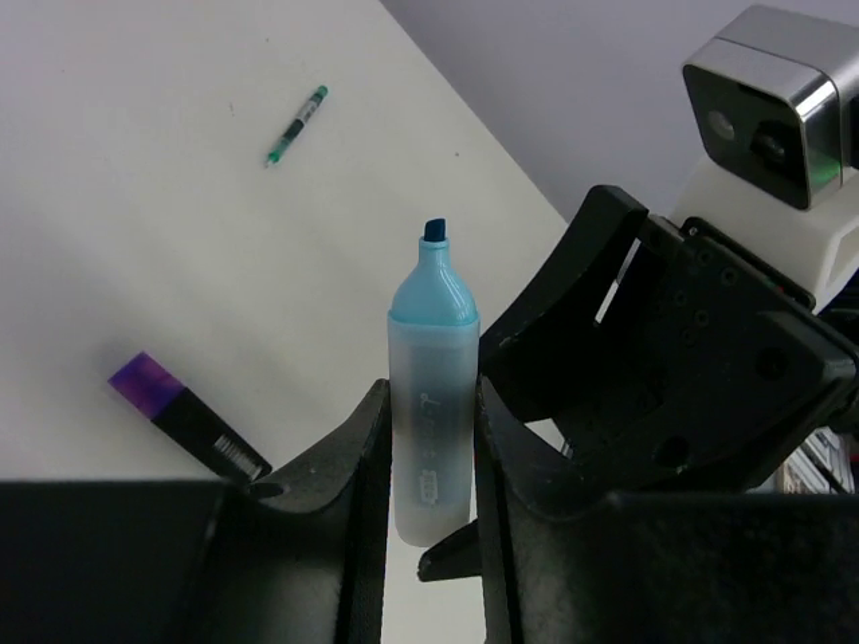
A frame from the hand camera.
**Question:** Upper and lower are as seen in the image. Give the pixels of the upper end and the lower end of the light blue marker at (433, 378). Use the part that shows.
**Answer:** (435, 219) and (431, 546)

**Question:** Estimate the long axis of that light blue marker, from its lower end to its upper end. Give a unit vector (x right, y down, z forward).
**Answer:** [0.01, -0.92, -0.38]

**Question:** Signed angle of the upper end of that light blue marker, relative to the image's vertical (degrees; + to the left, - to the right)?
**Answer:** -1

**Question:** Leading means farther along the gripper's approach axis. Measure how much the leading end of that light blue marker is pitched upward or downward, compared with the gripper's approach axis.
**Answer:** up by 62 degrees

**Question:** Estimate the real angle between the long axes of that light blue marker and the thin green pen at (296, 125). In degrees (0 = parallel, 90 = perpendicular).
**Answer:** 61 degrees

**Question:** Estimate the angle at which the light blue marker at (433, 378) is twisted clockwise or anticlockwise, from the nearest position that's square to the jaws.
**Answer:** clockwise by 1 degree

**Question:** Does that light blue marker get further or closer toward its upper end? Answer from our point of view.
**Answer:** closer

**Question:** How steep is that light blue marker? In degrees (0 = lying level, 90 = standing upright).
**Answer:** 39 degrees

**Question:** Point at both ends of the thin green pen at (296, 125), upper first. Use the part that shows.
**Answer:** (325, 86) and (269, 164)

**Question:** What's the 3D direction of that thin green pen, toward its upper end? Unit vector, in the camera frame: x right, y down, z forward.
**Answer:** [0.25, -0.77, 0.59]

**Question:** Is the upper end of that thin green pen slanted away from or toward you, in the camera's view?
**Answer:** away

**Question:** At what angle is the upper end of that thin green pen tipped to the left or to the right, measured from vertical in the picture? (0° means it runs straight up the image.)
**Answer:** right by 36 degrees

